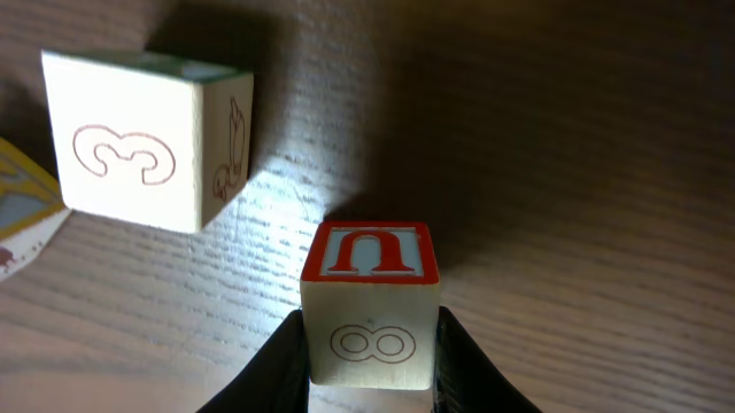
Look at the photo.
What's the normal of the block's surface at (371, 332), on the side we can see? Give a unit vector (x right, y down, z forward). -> [-0.04, 0.36, -0.93]
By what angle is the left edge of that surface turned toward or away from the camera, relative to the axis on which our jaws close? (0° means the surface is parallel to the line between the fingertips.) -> Away by 2 degrees.
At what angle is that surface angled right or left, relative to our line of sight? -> Left by 2 degrees.
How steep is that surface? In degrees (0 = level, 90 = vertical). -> 2 degrees.
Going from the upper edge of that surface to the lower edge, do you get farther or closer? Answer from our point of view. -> Farther.
